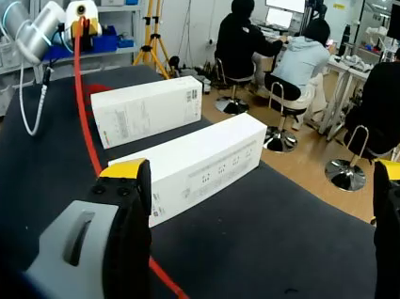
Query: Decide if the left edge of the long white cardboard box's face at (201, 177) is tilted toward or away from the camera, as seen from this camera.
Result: toward
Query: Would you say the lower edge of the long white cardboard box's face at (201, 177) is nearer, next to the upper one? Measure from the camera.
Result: no
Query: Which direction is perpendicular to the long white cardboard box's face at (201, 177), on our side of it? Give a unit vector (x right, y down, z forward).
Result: [0.57, 0.55, -0.61]
